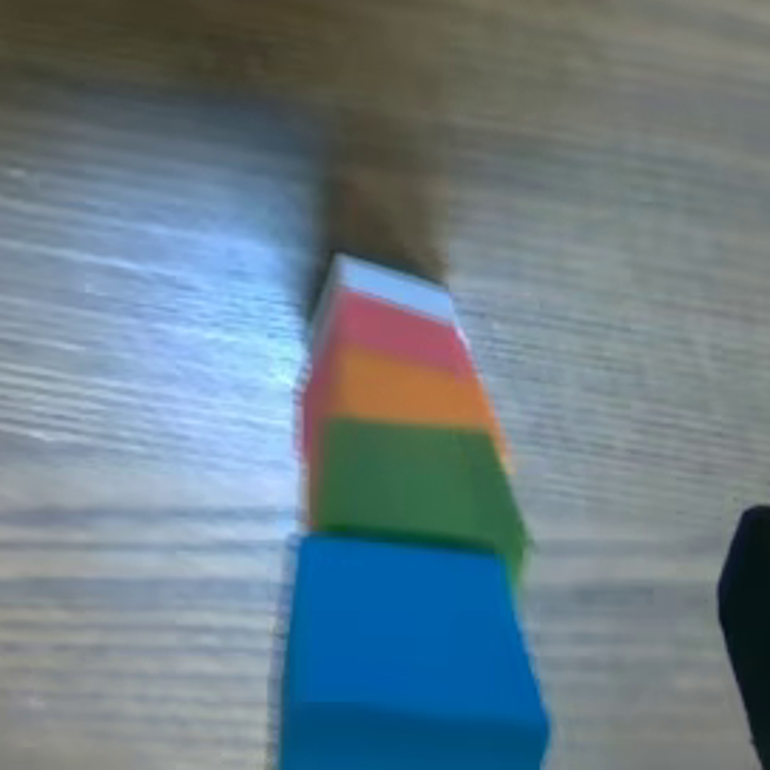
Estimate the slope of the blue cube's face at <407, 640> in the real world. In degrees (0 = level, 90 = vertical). 84°
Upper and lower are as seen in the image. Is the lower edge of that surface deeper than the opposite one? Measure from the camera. No
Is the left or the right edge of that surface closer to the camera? Left
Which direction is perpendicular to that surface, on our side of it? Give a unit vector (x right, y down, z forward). [0.12, -0.85, -0.50]
